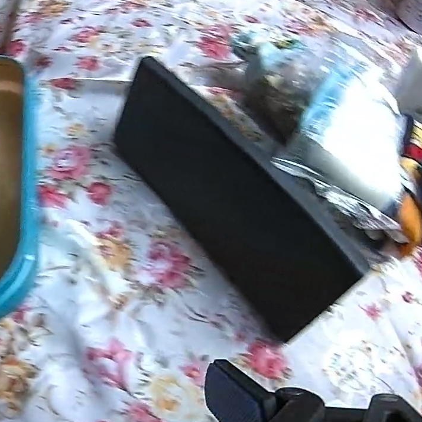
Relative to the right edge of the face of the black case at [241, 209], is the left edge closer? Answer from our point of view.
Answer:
No
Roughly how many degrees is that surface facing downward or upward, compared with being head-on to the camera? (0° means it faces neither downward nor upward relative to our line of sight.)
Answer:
20° down
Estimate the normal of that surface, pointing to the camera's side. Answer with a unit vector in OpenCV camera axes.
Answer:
x=-0.63, y=0.29, z=-0.72
